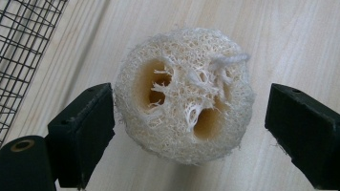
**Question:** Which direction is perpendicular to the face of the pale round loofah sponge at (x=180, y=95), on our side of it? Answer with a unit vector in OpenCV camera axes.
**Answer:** x=-0.24, y=0.09, z=-0.97

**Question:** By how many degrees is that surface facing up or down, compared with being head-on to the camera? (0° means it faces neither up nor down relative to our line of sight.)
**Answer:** down by 6 degrees

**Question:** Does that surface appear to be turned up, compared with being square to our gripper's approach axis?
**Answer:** yes

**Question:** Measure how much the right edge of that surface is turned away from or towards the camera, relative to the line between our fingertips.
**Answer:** towards by 13 degrees

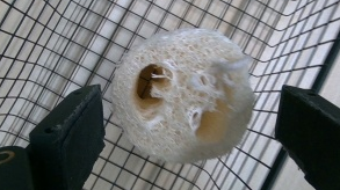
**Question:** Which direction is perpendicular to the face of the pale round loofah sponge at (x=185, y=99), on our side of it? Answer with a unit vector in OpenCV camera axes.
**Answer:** x=-0.06, y=0.23, z=-0.97

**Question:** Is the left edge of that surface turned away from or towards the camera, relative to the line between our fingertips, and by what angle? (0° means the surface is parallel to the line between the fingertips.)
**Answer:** away by 4 degrees

